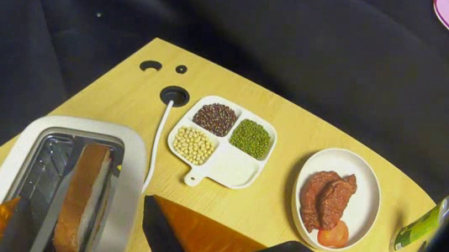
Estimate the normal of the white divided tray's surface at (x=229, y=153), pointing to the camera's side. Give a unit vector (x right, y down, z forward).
[0.26, -0.59, -0.77]
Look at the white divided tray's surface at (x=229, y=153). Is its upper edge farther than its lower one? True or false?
True.
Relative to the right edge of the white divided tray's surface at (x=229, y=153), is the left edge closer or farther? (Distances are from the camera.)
Closer.
